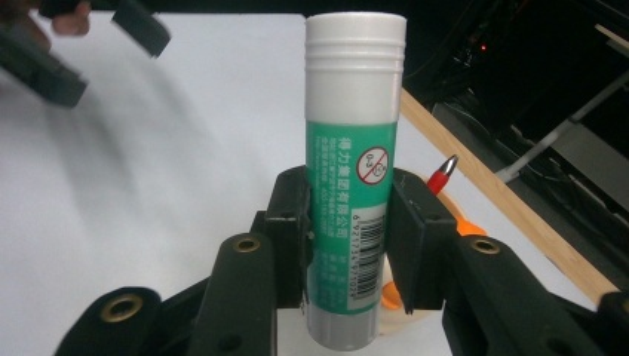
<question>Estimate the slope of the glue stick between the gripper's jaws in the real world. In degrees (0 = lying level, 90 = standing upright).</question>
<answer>52 degrees</answer>
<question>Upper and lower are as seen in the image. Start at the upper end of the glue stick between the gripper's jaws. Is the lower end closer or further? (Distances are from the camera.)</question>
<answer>further</answer>
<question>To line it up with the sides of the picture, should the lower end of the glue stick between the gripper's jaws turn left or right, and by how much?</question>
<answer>turn it 2 degrees right</answer>
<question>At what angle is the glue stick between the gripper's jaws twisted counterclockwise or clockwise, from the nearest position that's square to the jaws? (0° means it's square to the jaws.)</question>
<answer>0 degrees</answer>
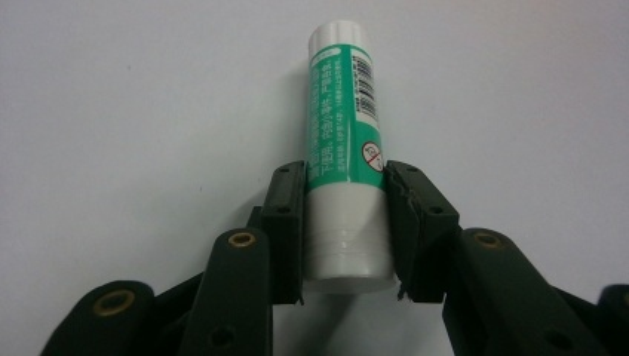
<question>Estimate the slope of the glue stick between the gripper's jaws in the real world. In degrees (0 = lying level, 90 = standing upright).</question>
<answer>1 degree</answer>
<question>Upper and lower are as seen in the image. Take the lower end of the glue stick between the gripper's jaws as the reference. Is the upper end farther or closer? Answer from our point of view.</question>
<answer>farther</answer>
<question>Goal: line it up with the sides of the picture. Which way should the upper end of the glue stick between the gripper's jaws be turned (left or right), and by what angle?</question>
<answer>turn it 2 degrees right</answer>
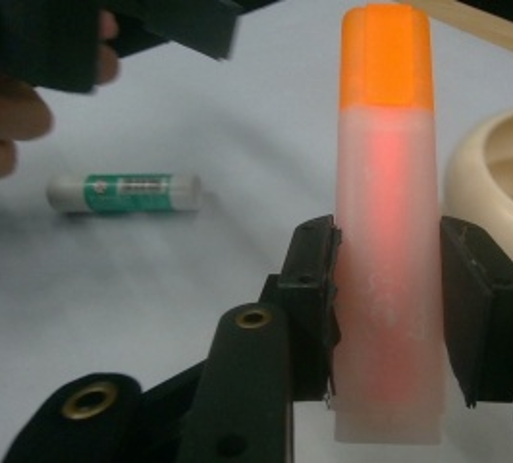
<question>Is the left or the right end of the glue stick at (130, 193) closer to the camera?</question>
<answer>right</answer>
